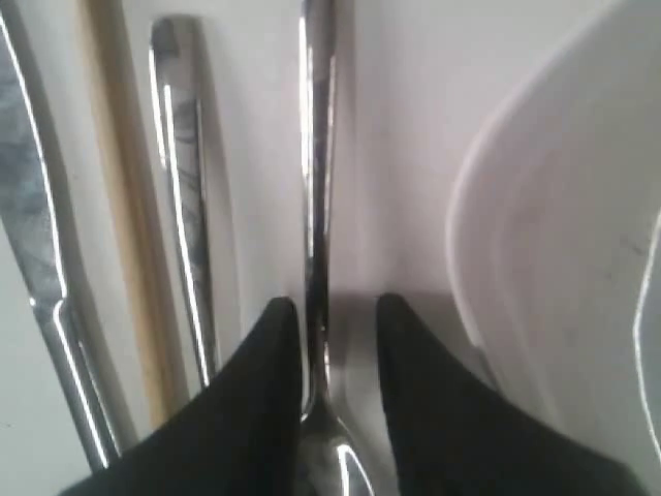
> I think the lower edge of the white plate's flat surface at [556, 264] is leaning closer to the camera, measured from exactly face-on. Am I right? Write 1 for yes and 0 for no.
0
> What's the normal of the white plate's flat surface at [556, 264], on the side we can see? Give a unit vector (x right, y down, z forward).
[-0.15, 0.34, -0.93]
